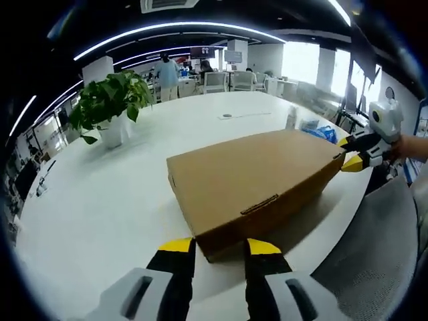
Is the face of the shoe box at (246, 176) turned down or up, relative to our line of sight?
up
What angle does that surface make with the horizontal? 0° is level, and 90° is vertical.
8 degrees
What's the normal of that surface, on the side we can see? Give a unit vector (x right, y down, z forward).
(-0.10, -0.86, -0.50)
